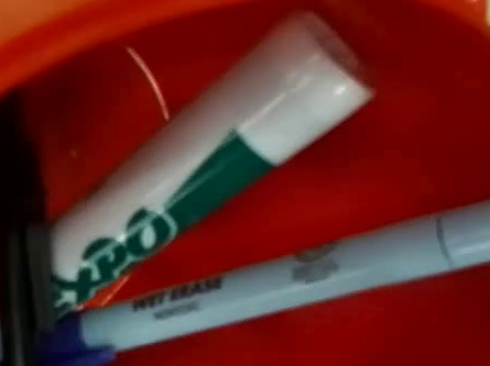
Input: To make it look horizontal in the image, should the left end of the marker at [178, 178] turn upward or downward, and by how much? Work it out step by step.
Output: Ends: left [38, 288]; right [346, 46]
Result: Turn it 38° upward.
